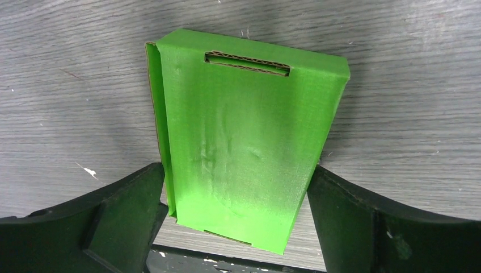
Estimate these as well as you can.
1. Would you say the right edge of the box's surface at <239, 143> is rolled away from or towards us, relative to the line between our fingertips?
Towards.
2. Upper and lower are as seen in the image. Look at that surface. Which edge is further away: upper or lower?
Lower.
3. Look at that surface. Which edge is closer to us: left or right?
Right.
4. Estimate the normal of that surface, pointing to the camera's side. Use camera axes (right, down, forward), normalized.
x=-0.25, y=0.55, z=-0.79
